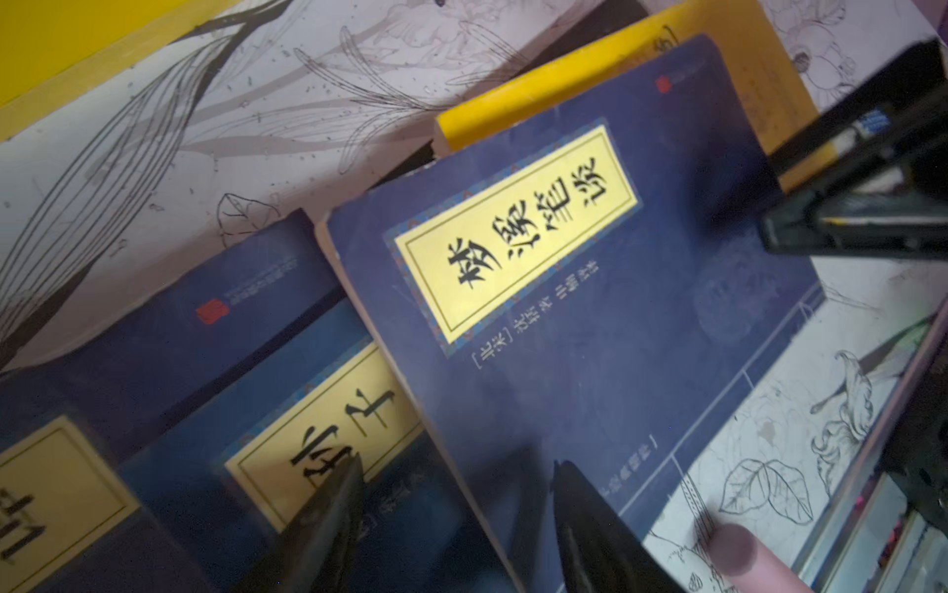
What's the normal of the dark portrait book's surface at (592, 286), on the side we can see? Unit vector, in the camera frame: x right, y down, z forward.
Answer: (0.39, -0.09, -0.92)
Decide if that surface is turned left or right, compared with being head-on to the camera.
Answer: right
